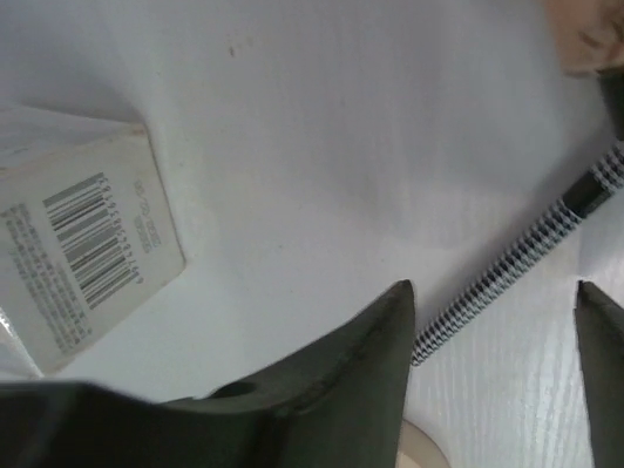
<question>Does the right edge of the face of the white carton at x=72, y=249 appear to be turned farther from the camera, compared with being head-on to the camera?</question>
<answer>Yep.</answer>
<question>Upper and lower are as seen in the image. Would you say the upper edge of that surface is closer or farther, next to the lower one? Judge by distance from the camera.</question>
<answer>Closer.</answer>
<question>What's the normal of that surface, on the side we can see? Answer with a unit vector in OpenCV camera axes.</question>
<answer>[0.86, 0.18, -0.48]</answer>
